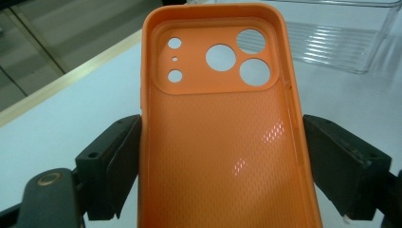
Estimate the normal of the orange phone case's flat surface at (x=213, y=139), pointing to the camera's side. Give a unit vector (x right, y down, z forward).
[0.00, -0.26, -0.97]
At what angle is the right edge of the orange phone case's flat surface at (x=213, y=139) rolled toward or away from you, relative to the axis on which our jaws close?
0°
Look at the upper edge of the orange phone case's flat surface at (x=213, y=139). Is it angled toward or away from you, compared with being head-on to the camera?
away from me
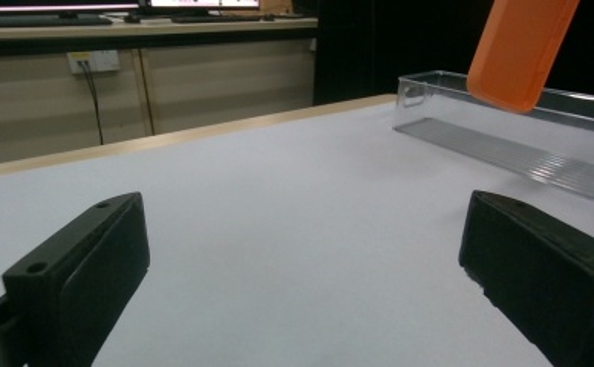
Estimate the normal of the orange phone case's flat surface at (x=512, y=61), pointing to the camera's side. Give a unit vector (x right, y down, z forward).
[0.33, 0.19, -0.92]
